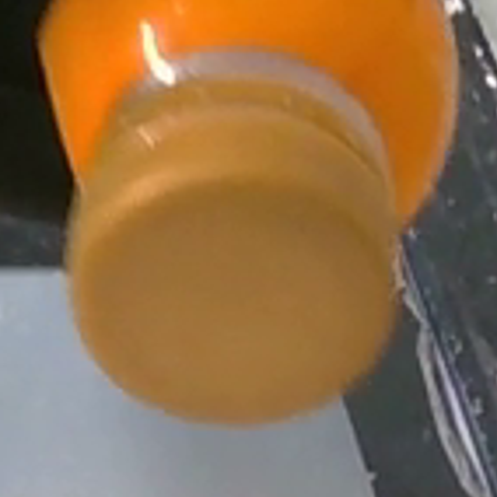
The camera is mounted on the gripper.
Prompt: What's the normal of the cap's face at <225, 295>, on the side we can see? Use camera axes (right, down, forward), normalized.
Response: x=-0.03, y=0.48, z=-0.88

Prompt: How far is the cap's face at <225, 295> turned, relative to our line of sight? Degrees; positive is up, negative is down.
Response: -30

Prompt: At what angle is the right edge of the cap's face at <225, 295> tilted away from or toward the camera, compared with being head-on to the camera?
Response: 3 degrees toward

